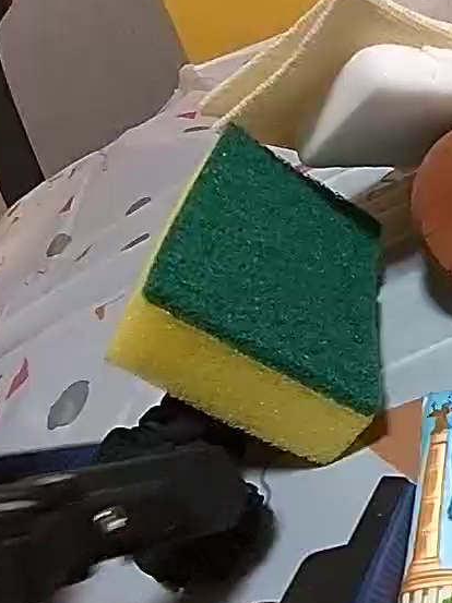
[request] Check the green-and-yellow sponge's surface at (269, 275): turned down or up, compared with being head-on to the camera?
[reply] Up.
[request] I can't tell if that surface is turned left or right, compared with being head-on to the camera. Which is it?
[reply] Right.
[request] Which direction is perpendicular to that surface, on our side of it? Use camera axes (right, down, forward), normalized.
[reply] x=0.47, y=-0.64, z=-0.61
